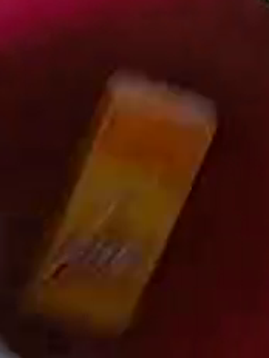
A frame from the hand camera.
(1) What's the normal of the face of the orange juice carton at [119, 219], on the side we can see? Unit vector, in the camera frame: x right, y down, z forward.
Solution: x=0.00, y=0.25, z=-0.97
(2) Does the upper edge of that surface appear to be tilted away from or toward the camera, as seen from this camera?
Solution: Toward
